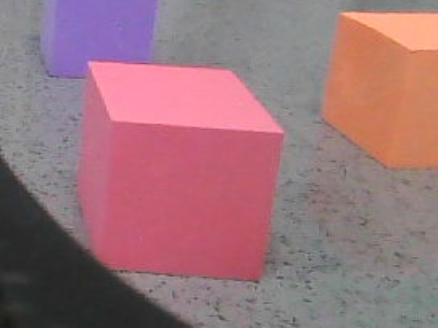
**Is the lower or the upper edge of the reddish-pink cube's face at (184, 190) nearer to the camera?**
Upper.

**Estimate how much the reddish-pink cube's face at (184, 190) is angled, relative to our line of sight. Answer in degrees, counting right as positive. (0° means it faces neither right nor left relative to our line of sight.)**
11

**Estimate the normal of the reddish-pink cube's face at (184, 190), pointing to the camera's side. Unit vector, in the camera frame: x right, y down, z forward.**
x=0.21, y=0.46, z=-0.86

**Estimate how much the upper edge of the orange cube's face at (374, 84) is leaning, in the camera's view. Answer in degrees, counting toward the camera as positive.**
3

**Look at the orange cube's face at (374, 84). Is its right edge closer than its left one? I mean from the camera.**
Yep.

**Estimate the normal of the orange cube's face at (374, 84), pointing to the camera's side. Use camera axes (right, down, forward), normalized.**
x=-0.92, y=0.05, z=-0.40

